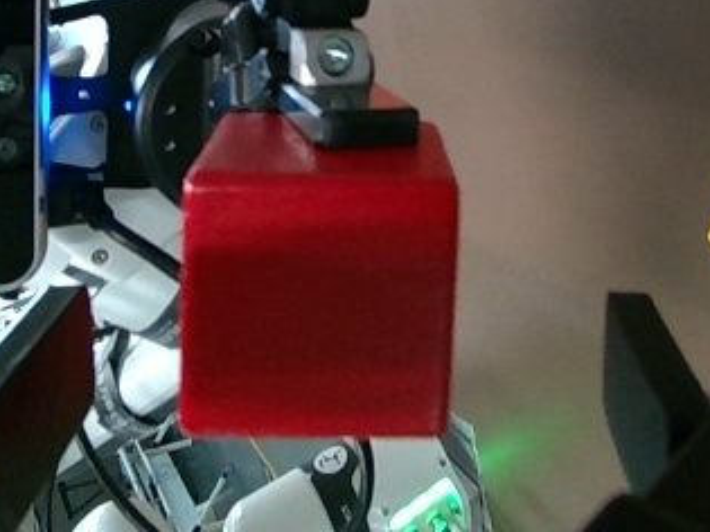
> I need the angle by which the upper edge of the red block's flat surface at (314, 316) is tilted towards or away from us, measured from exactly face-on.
Towards by 28°
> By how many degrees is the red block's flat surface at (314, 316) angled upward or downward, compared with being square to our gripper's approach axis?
Down by 1°
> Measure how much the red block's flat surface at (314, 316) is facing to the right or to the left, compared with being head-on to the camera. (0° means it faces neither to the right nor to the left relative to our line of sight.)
Left by 4°
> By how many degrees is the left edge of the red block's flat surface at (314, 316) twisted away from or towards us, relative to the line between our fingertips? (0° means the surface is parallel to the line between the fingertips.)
Towards by 2°
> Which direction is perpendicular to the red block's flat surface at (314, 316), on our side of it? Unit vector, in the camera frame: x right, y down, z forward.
(-0.02, 0.42, -0.91)
